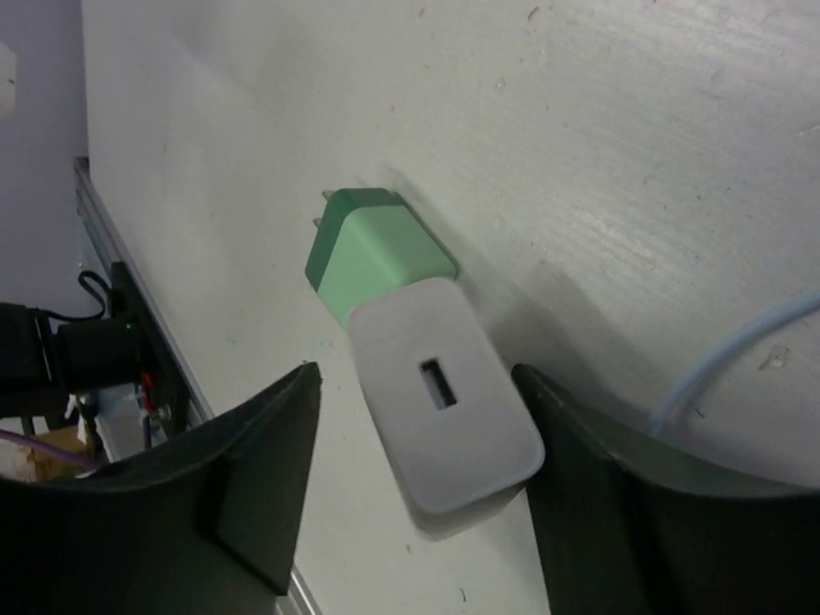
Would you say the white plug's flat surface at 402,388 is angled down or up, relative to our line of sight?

up

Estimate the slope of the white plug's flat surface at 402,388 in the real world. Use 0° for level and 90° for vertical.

60°

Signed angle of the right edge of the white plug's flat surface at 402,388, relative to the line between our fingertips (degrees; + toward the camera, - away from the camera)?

2

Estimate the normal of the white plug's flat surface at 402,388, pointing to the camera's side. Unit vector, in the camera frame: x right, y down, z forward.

(-0.06, -0.55, -0.83)

